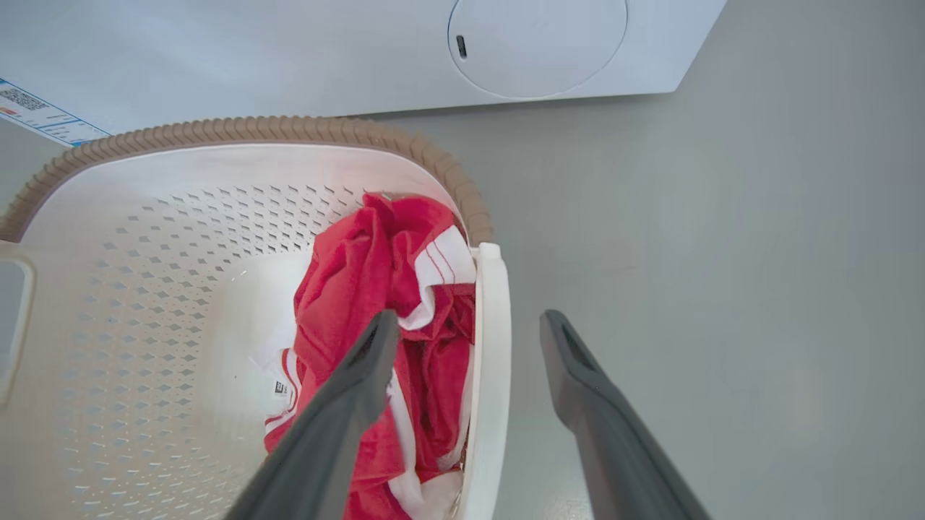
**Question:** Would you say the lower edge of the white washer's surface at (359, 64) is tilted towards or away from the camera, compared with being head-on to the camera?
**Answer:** away

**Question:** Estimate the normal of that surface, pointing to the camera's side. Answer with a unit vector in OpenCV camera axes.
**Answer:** [-0.06, 0.98, -0.16]

